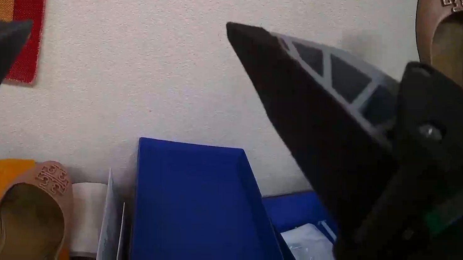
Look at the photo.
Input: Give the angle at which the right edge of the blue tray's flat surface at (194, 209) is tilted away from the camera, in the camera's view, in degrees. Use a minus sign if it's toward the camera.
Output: 17
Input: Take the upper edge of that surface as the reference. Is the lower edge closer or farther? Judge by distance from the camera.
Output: Closer
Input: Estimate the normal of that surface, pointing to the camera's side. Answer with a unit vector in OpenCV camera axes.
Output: (0.25, -0.77, -0.58)
